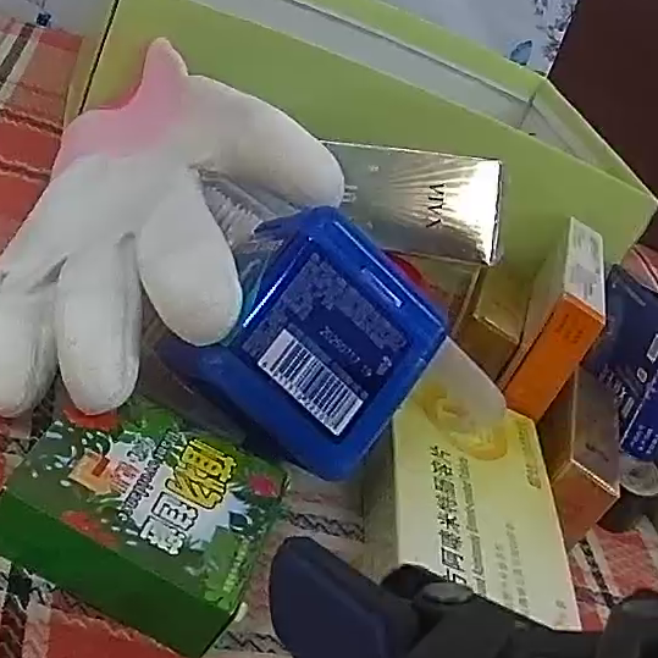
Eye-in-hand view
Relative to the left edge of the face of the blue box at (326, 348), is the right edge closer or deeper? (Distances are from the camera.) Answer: deeper
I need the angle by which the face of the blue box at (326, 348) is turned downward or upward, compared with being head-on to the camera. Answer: 3° downward
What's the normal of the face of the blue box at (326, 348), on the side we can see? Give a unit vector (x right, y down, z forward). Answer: (0.40, 0.03, -0.91)
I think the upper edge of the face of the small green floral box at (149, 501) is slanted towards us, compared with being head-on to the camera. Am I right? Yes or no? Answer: no
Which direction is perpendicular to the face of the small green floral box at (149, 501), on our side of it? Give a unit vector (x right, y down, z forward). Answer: (0.43, -0.79, -0.44)
